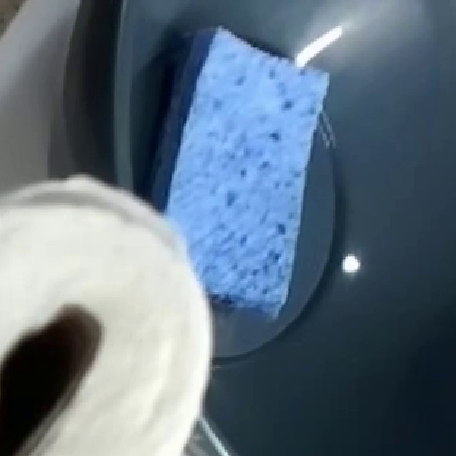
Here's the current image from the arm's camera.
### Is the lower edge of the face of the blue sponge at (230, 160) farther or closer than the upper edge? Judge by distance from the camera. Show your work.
Normal (right, down, forward): [0.63, -0.12, -0.77]
Result: closer

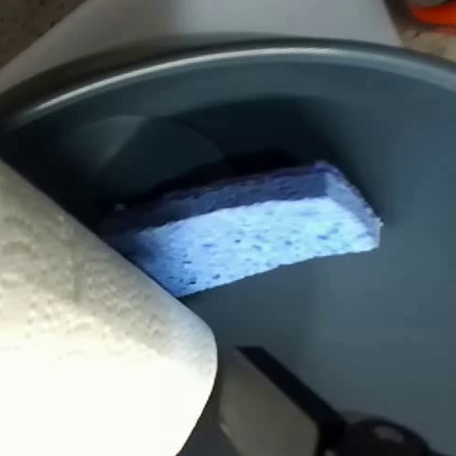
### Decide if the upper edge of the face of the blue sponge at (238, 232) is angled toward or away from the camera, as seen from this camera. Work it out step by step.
Normal (right, down, forward): [-0.04, 0.77, -0.64]
Result: toward

